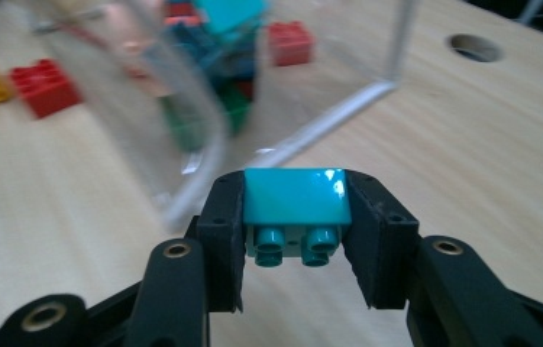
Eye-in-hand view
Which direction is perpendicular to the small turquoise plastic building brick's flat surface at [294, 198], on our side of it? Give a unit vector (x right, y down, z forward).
(0.02, -0.51, -0.86)
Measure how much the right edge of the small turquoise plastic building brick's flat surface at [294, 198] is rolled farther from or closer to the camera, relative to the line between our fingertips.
0°.
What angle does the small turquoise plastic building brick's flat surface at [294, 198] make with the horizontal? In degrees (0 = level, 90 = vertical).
7°.
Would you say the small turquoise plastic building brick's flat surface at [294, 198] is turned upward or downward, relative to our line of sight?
Upward.
